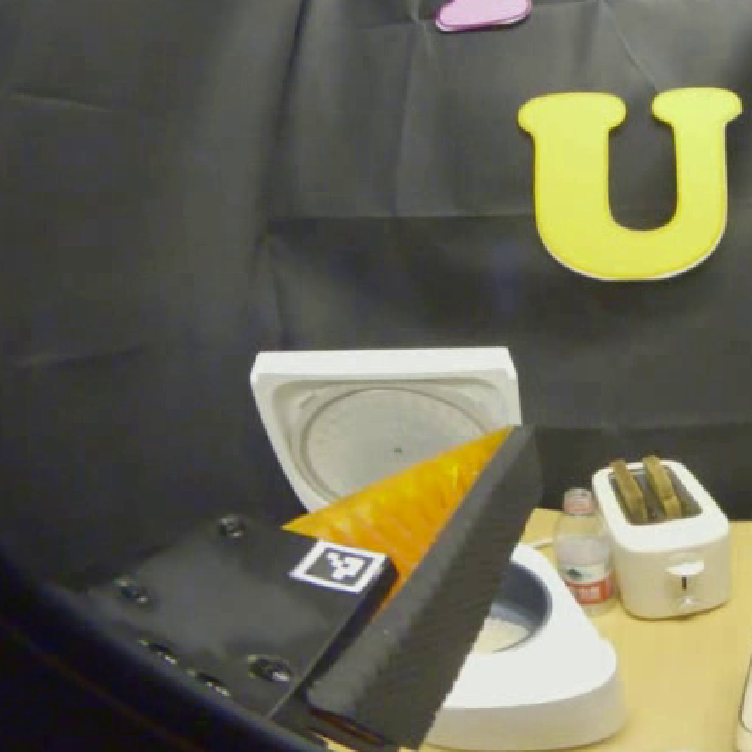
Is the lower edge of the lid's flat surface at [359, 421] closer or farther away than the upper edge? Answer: farther away
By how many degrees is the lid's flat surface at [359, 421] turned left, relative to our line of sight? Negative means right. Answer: 0
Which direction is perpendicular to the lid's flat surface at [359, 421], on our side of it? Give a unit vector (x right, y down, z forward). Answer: x=0.01, y=0.56, z=-0.83
